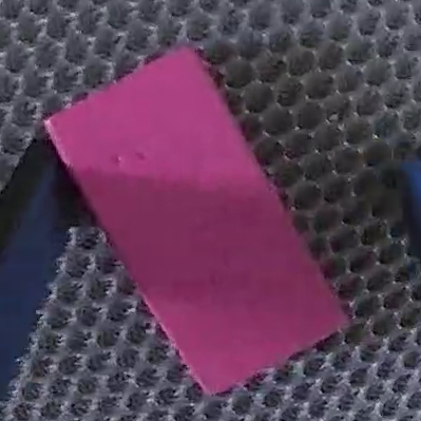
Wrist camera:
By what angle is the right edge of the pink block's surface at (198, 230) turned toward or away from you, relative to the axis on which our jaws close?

Away from me by 2 degrees.

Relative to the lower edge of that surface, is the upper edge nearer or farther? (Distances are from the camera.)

Nearer.

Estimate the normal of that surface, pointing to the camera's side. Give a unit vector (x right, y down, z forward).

[0.01, 0.20, -0.98]

